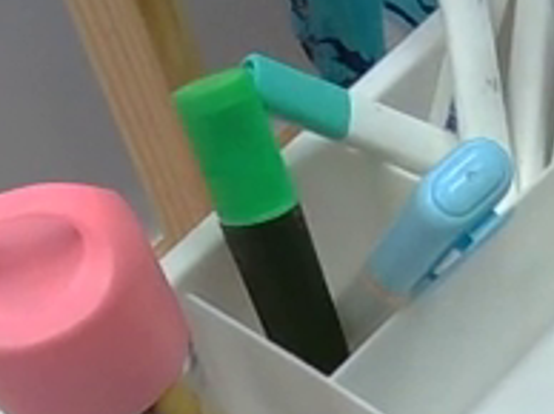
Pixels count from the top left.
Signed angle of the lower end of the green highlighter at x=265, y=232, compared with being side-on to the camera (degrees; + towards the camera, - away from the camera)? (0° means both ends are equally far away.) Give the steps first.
Ends: lower x=322, y=375; upper x=204, y=77
Axis, upper to lower (right, down, forward): (0.37, 0.90, 0.21)
Result: -13
